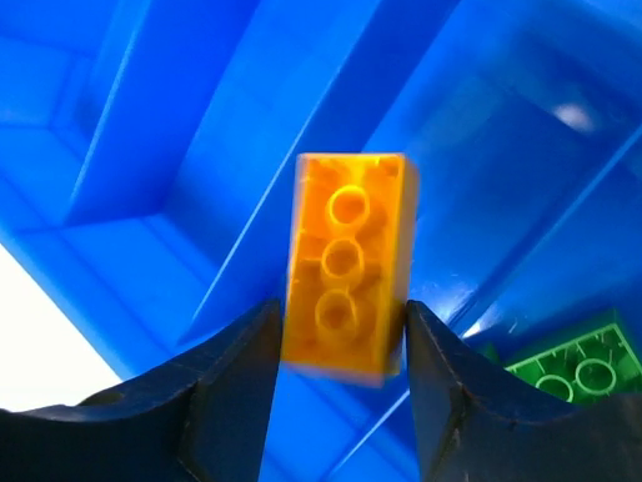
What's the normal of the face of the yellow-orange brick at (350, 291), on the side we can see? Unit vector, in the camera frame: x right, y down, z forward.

x=-0.33, y=-0.13, z=-0.94

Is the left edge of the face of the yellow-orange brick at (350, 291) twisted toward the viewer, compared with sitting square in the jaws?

no

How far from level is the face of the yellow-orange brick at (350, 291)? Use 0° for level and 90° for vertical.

20°

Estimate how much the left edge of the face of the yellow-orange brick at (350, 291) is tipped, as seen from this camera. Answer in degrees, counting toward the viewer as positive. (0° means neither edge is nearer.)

-16

